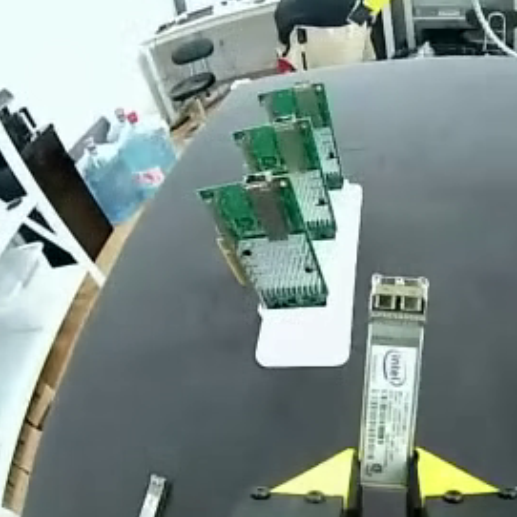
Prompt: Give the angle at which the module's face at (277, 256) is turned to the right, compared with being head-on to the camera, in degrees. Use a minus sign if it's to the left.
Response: -11

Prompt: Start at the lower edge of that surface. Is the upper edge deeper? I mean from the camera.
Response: no

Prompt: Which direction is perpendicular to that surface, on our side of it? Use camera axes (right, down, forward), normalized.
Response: x=-0.17, y=0.68, z=-0.72

